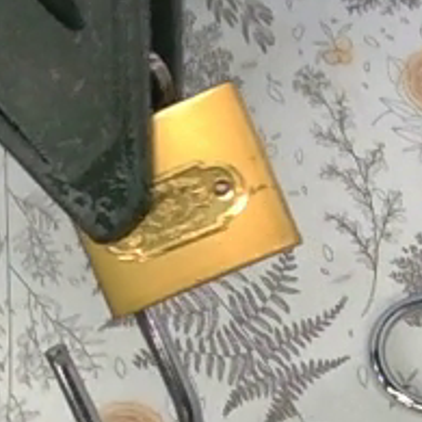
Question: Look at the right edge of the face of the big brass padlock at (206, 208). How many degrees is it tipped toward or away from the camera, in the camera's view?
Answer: 1 degree toward the camera

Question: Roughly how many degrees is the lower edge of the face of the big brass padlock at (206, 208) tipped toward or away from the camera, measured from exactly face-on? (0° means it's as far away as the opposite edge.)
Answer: 1 degree away from the camera

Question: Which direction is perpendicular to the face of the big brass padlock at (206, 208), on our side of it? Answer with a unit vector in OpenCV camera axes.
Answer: [-0.02, 0.02, -1.00]

